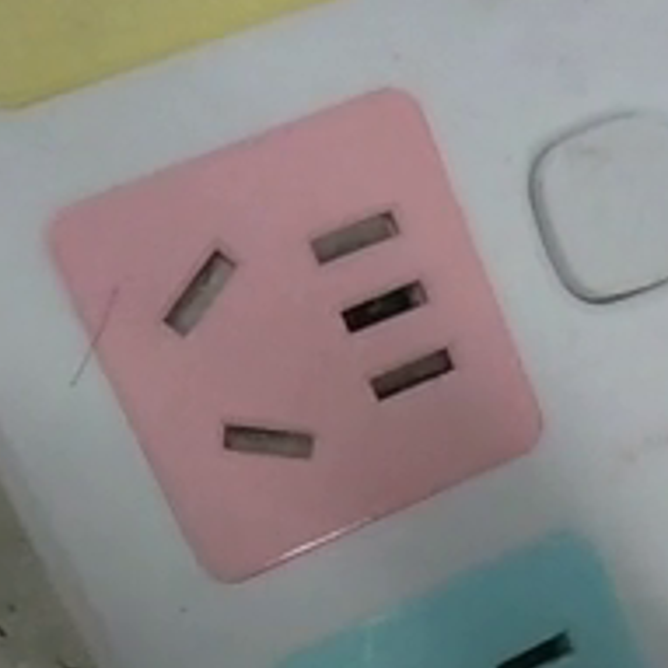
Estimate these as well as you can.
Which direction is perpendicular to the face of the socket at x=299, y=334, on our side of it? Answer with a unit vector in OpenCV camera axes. [0.12, -0.02, -0.99]
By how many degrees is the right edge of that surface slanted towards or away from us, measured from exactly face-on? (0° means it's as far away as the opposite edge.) 5° away
